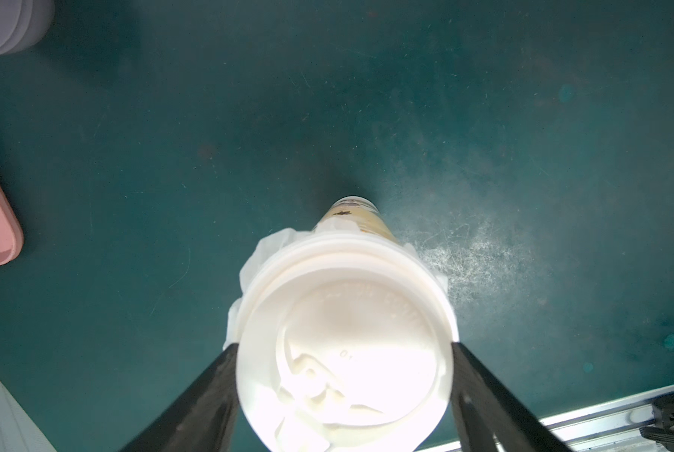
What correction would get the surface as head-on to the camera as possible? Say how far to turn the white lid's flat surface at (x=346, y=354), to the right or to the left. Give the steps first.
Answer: Normal (right, down, forward): x=-0.06, y=0.11, z=-0.99
Result: Turn it right by 1°.
